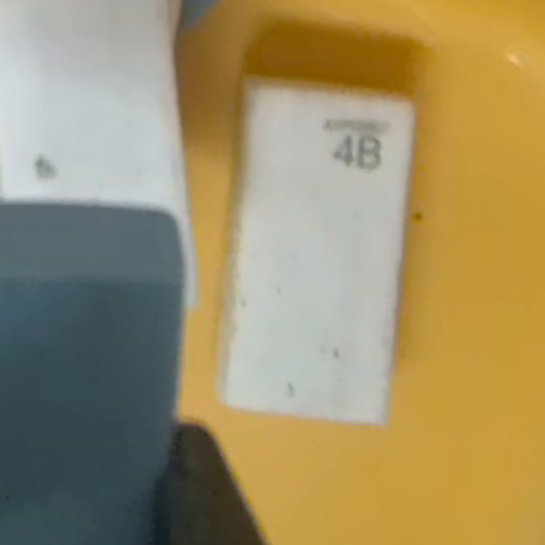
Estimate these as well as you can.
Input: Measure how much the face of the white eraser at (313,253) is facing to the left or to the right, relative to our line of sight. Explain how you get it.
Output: Normal (right, down, forward): (0.16, 0.31, -0.94)
Result: 11 deg right
